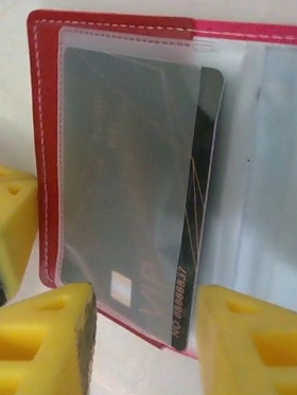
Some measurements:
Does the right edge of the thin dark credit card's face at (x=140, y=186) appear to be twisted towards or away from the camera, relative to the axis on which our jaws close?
Towards.

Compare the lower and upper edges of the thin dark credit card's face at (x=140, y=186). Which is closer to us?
Upper.

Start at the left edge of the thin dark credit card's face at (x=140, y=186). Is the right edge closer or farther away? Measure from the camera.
Closer.

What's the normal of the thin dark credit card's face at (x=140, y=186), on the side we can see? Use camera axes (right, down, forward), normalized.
[-0.53, 0.30, -0.80]

